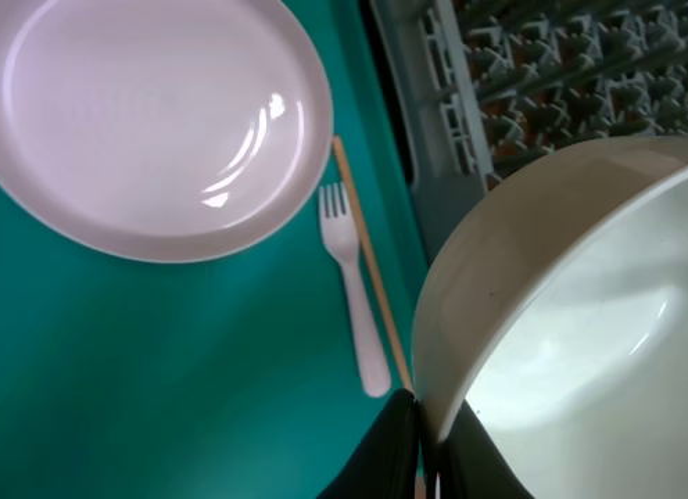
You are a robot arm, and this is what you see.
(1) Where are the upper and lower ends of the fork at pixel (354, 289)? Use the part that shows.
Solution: (328, 184) and (380, 396)
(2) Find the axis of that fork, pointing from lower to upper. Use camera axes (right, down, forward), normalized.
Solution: (-0.23, -0.97, -0.09)
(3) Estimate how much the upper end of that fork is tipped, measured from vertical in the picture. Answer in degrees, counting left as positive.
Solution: 14
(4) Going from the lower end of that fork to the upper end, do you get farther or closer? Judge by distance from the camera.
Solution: closer
